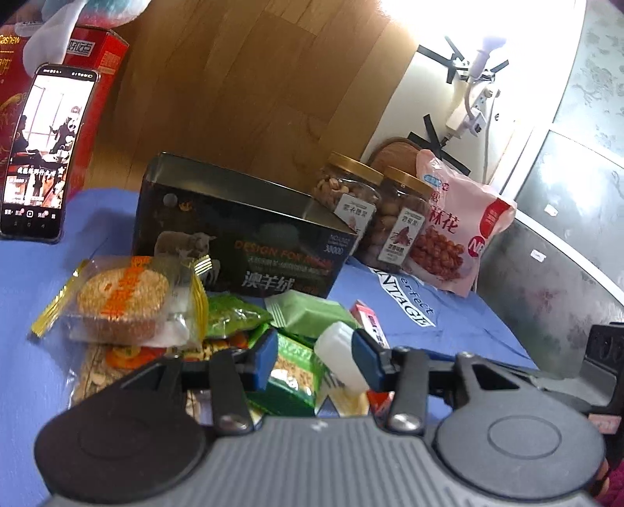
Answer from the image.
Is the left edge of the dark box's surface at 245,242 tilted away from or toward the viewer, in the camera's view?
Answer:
Toward the viewer.
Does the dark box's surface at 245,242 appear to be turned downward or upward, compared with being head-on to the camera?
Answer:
Downward.
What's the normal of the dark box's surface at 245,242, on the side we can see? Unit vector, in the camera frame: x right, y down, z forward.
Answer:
[0.40, 0.48, -0.78]
